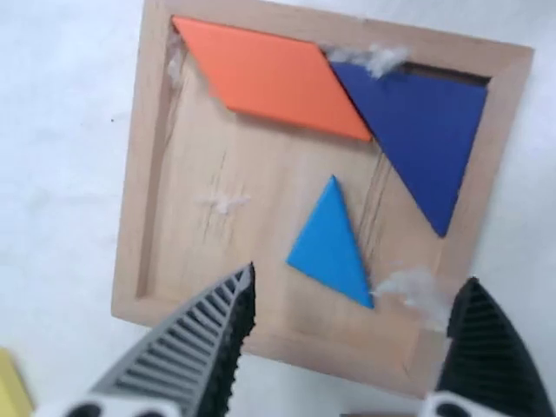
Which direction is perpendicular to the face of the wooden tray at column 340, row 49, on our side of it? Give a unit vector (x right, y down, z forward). x=-0.20, y=0.23, z=-0.95
